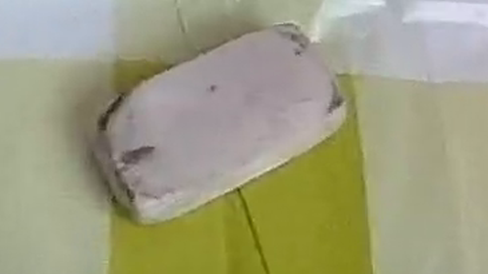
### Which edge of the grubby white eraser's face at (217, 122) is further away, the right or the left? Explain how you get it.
Normal (right, down, forward): [0.23, -0.46, -0.86]
Result: the right edge

